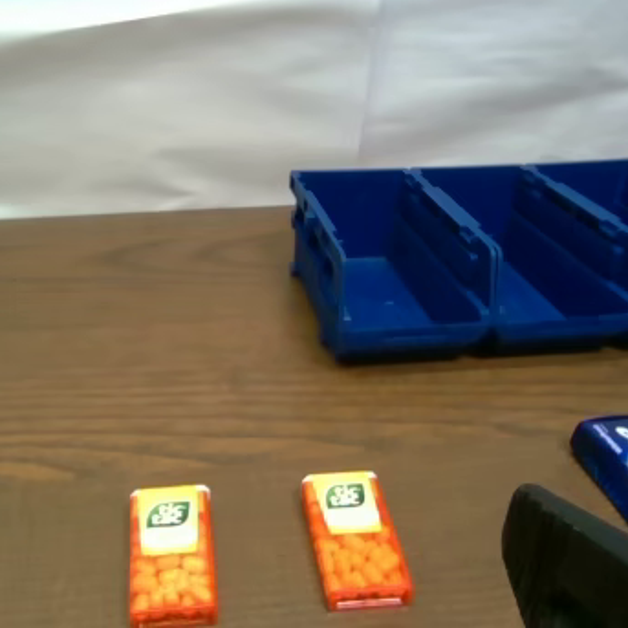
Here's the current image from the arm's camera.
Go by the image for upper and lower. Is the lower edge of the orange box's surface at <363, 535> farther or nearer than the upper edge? nearer
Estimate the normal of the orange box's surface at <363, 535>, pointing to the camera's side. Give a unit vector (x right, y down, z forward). x=0.04, y=-0.81, z=-0.59
